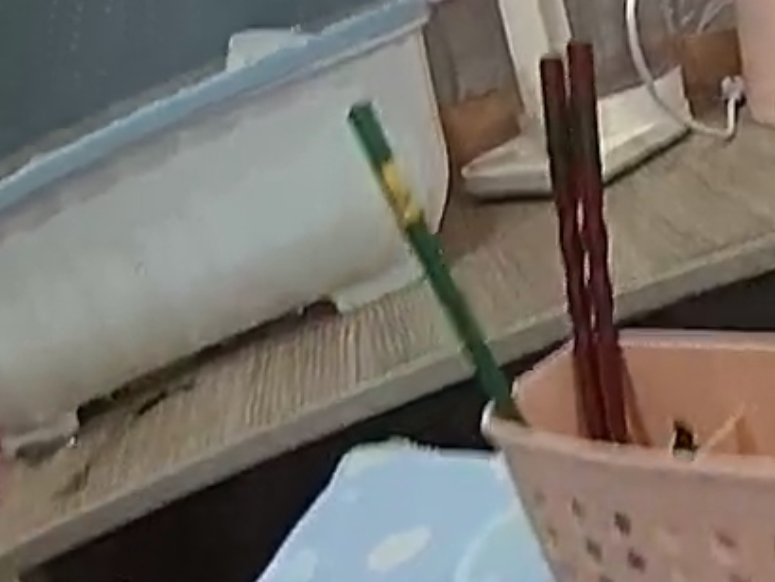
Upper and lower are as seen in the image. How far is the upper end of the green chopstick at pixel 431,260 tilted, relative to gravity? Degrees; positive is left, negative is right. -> 6
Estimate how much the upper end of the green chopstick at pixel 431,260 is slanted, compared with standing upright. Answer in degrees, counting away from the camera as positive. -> 3
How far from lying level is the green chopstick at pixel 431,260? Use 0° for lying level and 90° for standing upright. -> 84 degrees
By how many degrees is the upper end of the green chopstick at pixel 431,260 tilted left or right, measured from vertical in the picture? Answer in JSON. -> {"direction": "left", "degrees": 27}
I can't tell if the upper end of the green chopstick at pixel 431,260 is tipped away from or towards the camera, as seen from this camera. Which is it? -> Towards
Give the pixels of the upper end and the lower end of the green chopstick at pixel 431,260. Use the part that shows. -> 355,104 and 511,415
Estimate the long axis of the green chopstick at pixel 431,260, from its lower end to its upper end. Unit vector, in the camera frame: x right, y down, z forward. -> (-0.47, -0.85, -0.21)
